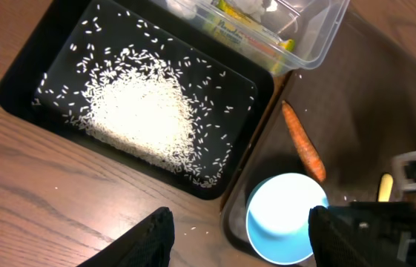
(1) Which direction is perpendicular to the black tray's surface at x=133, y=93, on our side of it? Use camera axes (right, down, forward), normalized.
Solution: (0.12, -0.02, -0.99)
